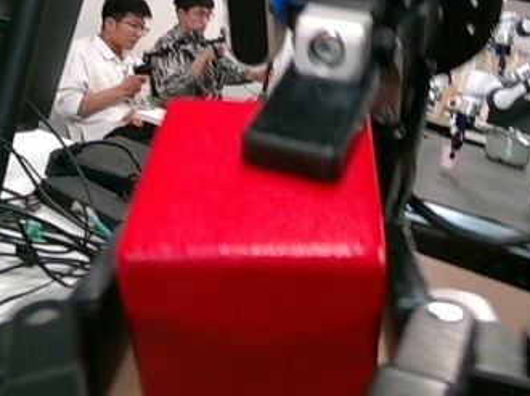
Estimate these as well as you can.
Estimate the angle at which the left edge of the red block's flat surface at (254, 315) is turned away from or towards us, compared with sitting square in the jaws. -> 1° away from us
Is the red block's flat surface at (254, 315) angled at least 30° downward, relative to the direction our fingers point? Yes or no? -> no
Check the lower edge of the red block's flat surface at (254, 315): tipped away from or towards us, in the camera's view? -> away from us
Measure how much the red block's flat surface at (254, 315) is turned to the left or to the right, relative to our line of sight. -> 6° to the left
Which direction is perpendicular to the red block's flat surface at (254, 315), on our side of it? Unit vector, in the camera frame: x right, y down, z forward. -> x=-0.06, y=0.66, z=-0.75
